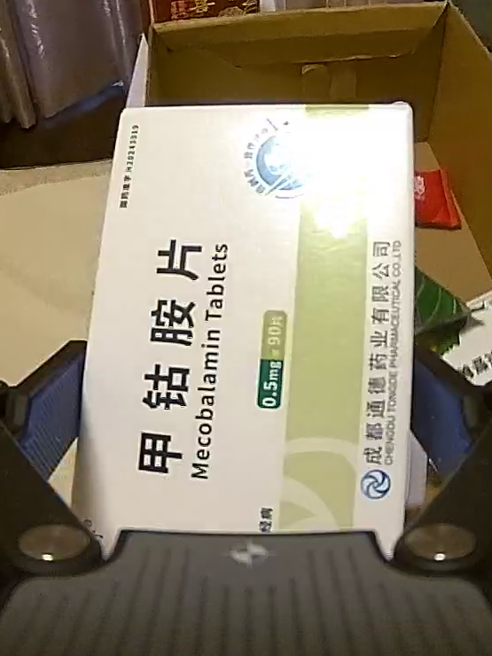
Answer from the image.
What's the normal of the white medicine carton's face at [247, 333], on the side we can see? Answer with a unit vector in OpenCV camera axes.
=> (-0.11, -0.14, -0.98)
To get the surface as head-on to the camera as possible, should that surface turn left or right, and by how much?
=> Turn it right by 6 degrees.
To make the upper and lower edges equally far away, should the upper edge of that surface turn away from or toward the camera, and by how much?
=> Turn it toward the camera by 8 degrees.
